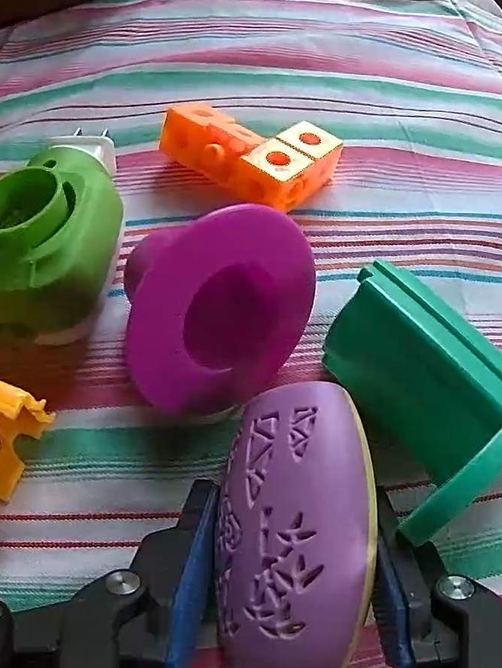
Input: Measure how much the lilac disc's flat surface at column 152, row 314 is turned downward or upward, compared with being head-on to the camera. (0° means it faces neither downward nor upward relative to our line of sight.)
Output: Down by 24°
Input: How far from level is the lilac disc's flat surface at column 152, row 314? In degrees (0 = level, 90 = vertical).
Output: 63°
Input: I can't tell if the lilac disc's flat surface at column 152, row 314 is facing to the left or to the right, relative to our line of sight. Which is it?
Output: Right
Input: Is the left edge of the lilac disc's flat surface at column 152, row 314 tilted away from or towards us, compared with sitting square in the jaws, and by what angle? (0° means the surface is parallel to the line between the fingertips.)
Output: Towards by 41°
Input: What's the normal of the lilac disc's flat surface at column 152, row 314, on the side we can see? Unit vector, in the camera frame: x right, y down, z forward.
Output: (0.61, 0.40, -0.69)
